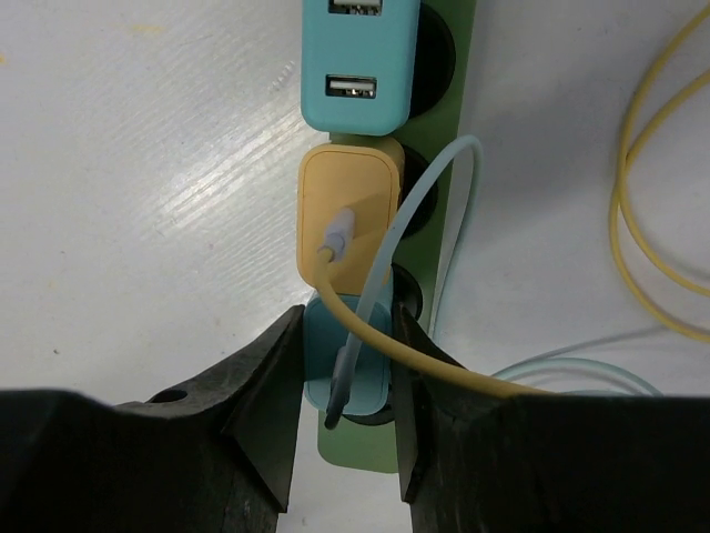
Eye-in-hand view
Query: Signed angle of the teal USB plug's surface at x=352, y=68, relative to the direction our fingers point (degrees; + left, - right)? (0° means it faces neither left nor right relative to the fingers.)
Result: 3
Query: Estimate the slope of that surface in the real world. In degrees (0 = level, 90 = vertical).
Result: 3°
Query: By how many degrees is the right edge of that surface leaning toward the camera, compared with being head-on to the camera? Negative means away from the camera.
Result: 5
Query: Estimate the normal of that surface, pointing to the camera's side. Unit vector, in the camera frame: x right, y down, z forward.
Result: x=-0.08, y=0.35, z=-0.93
